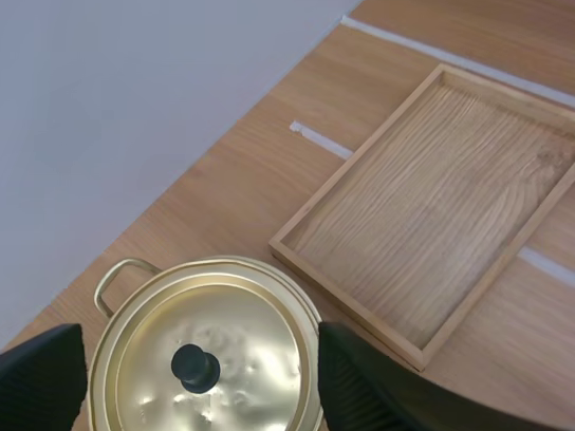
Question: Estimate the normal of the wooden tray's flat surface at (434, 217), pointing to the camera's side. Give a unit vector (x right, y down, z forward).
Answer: [-0.15, -0.48, -0.86]

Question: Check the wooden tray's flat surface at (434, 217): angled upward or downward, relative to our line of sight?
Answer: up

